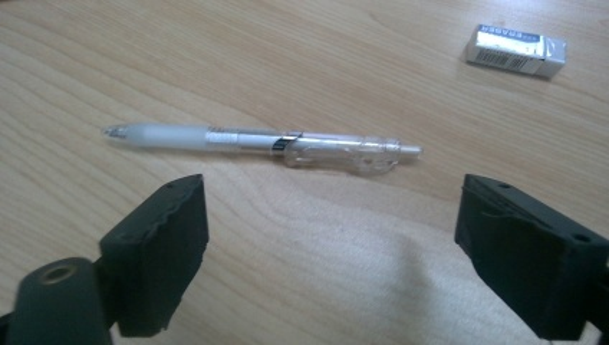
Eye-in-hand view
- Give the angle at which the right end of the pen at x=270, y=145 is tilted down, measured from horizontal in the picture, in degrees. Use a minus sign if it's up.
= 6
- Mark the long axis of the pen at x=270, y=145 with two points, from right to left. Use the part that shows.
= x=420, y=161 and x=102, y=127
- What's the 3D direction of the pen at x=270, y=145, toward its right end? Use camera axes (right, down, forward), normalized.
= [0.99, 0.11, -0.07]
